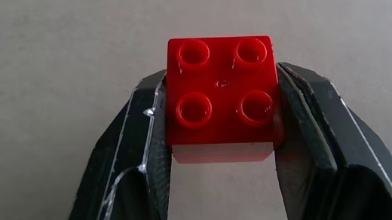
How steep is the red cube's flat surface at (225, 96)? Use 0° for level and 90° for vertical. 4°.
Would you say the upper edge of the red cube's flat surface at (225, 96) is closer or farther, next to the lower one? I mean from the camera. Farther.
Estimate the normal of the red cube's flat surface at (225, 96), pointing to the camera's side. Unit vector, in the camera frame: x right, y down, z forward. x=-0.08, y=-0.23, z=-0.97
